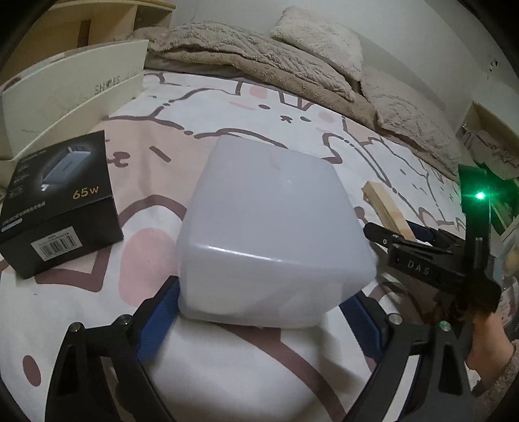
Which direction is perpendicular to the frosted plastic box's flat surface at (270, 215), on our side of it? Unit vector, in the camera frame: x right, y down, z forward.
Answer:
[0.23, -0.67, -0.70]
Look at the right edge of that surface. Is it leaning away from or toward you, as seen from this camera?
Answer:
Away.
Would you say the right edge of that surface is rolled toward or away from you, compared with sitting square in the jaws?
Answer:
Away.
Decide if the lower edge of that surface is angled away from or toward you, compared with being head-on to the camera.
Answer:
Toward.
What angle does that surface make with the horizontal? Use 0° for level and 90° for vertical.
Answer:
1°.
